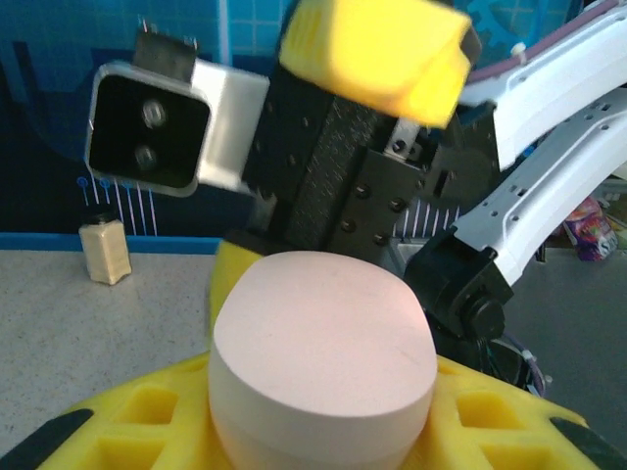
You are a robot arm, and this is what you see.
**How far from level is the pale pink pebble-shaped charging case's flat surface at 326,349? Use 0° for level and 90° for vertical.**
5°

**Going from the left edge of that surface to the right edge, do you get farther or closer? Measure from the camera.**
farther

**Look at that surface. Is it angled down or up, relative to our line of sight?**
up

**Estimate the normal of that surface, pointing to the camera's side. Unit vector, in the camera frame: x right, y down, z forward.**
x=0.14, y=-0.88, z=-0.45

